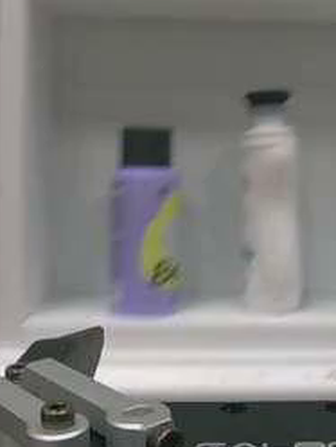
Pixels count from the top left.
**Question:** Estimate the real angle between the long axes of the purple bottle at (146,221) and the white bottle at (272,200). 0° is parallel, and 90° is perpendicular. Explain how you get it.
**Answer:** Ends: lower (144,315); upper (148,129)
Axis, upper to lower (right, down, forward): x=-0.02, y=1.00, z=-0.04
Other ends: upper (268,90); lower (275,311)
Other axis, lower to upper: x=-0.03, y=-1.00, z=-0.02
Result: 4°

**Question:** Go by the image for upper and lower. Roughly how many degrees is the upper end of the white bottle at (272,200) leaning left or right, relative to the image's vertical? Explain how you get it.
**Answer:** Ends: upper (268,90); lower (275,311)
Result: left by 2°

